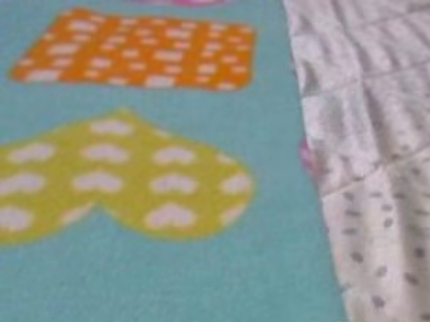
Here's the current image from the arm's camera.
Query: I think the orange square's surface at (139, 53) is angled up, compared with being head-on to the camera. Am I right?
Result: yes
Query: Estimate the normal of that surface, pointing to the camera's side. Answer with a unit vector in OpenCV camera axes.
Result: (-0.06, -0.89, -0.45)
